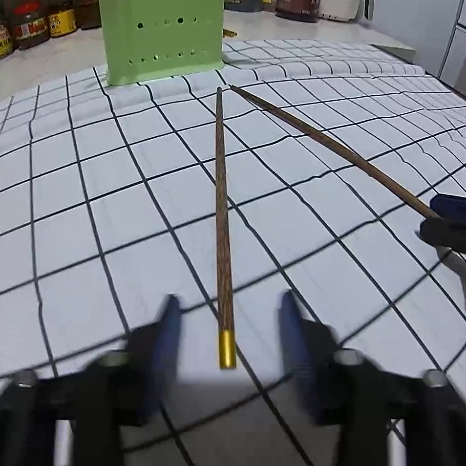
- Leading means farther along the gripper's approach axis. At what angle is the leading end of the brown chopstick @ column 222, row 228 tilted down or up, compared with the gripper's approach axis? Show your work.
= Ends: upper column 218, row 87; lower column 228, row 369
Axis, lower to upper (right, down, forward): x=-0.05, y=-0.77, z=0.64
Fingers: x=-0.02, y=-0.27, z=0.96
Result: 34° up.
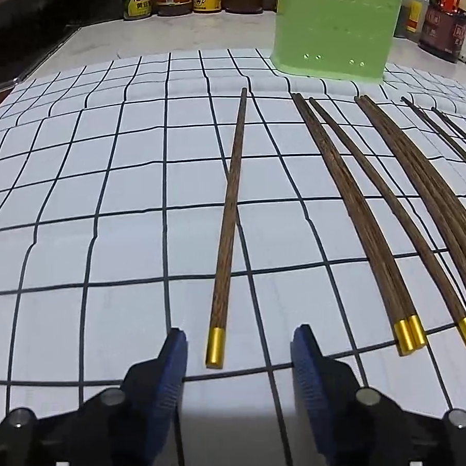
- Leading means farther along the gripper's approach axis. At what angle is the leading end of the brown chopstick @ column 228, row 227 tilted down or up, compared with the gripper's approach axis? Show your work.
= Ends: upper column 244, row 87; lower column 213, row 369
Axis, lower to upper (right, down, forward): x=0.07, y=-0.74, z=0.67
Fingers: x=0.00, y=-0.18, z=0.98
Result: 38° up.
